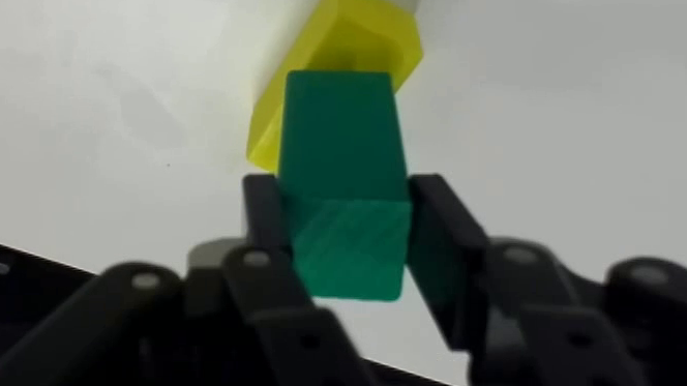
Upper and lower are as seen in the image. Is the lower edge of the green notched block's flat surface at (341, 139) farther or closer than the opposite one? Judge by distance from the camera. Closer.
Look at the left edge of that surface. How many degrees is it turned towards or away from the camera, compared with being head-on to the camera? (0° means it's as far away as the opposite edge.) 5 degrees towards.
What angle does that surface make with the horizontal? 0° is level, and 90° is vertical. 90 degrees.
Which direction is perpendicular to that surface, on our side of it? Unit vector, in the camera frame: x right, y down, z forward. x=0.05, y=-0.79, z=-0.61
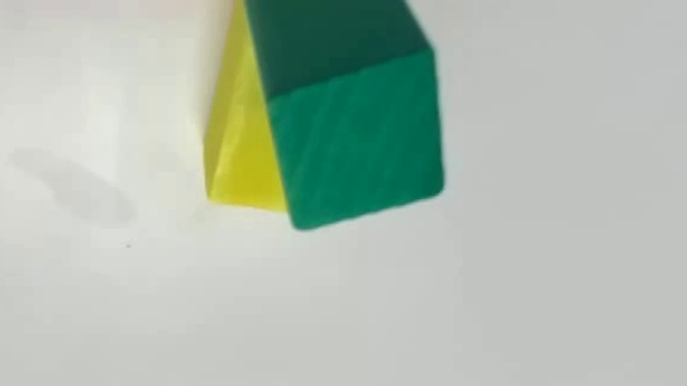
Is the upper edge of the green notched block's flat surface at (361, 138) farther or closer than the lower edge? Closer.
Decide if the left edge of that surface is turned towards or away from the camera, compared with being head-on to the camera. Towards.
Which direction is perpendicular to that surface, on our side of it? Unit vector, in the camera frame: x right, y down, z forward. x=0.15, y=0.49, z=-0.86
